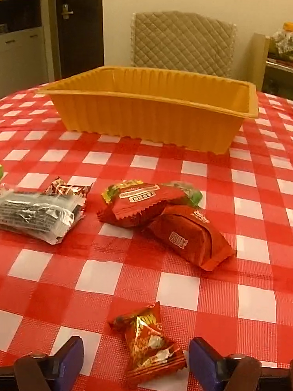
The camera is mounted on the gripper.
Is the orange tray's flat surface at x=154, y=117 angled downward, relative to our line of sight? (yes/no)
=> Yes
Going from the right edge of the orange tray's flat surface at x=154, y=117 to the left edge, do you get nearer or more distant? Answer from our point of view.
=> More distant
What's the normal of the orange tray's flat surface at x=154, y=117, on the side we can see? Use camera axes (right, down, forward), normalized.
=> (-0.32, 0.75, -0.58)
